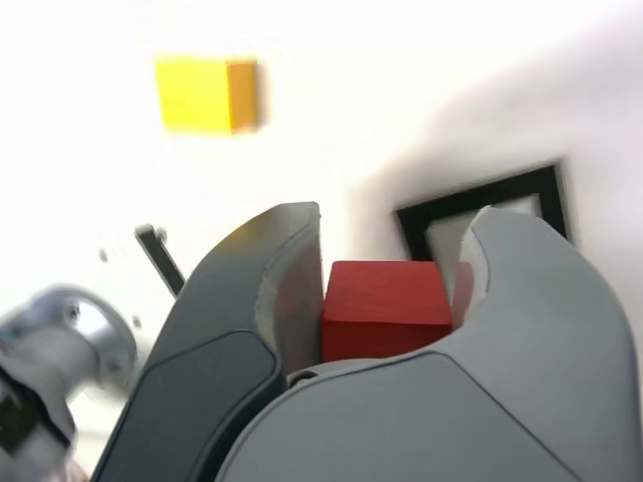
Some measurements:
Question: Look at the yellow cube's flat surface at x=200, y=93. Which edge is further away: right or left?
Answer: Left

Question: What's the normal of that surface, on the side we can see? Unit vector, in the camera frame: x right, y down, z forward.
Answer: x=-0.19, y=0.40, z=-0.90

